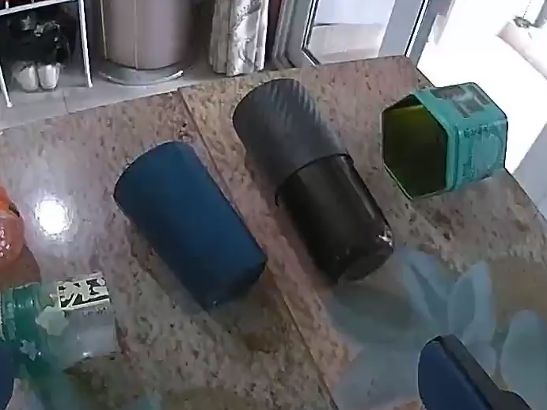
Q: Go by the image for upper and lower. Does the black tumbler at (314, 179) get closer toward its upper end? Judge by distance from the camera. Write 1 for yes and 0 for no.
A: 0
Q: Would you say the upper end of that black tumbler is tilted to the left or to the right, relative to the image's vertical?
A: Left
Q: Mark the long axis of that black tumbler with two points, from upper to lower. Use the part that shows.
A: (261, 84) and (365, 276)
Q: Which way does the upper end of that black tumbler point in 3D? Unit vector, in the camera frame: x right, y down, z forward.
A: (-0.41, -0.83, 0.38)
